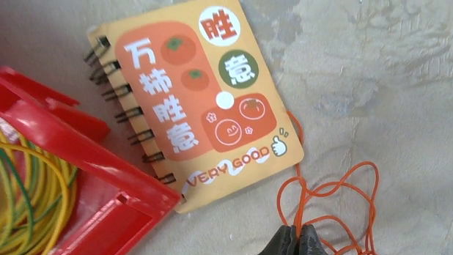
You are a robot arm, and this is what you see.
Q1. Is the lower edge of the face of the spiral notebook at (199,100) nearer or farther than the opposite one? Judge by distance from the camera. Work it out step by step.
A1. Normal (right, down, forward): (0.02, -0.14, -0.99)
Result: Nearer

